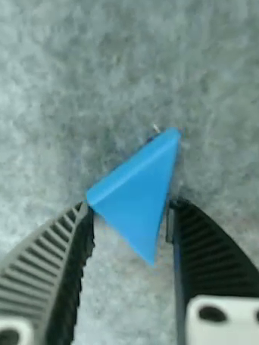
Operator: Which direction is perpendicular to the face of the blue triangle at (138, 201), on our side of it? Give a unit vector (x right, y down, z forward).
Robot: (0.02, 0.49, -0.87)
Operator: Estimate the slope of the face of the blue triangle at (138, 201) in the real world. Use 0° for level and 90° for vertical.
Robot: 2 degrees
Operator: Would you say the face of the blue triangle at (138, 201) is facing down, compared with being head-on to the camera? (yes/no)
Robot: yes
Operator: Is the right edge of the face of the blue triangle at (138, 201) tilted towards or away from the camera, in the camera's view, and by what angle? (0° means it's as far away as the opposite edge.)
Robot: away by 3 degrees
